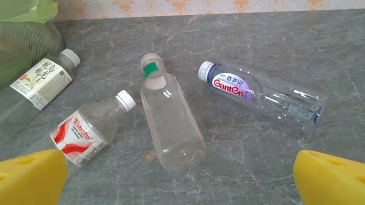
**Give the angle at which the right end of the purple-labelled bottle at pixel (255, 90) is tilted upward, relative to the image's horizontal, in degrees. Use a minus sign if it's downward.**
-22

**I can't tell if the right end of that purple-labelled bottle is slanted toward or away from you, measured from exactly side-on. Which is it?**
toward

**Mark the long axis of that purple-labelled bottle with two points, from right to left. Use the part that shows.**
(321, 117) and (199, 67)

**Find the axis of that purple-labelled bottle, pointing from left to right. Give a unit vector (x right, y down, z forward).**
(0.81, 0.42, -0.41)

